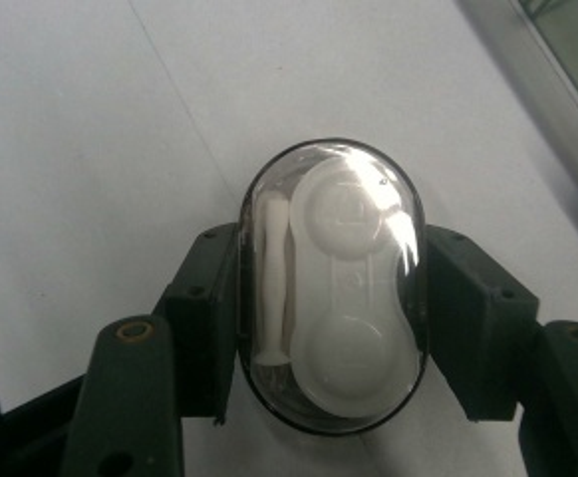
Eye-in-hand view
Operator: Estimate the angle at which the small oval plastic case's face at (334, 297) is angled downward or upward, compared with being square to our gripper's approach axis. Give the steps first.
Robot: Normal (right, down, forward): (-0.01, -0.12, -0.99)
Fingers: (0.00, -0.31, 0.95)
Result: 25° upward
